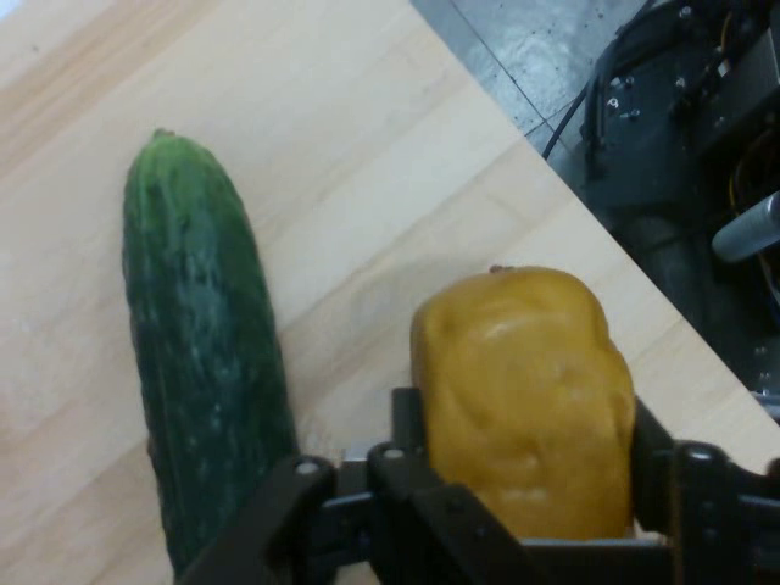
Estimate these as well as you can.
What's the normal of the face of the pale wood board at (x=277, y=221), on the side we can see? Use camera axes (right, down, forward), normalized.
(-0.06, -0.09, -0.99)
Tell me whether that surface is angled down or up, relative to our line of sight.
up
